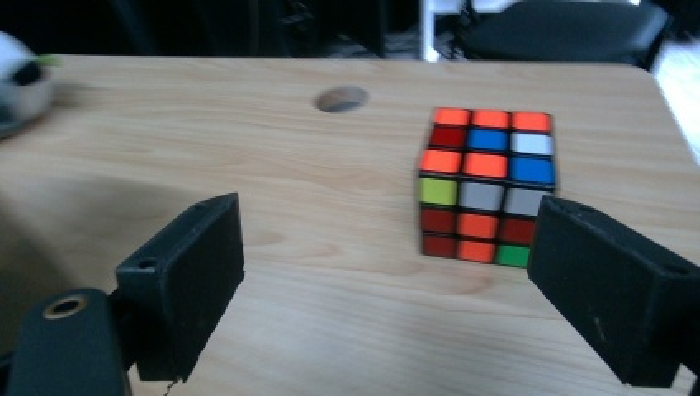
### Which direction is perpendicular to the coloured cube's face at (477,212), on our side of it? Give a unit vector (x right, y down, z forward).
x=-0.28, y=0.67, z=-0.69

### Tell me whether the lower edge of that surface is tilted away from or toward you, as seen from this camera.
Away from me

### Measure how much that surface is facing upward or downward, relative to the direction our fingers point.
Downward by 26 degrees

